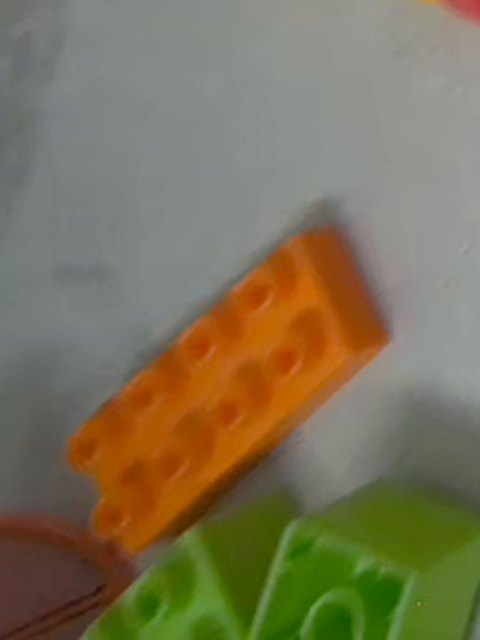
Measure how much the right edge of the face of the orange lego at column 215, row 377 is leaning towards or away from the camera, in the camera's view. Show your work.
Normal (right, down, forward): (-0.76, 0.17, -0.63)
Result: 51 degrees towards
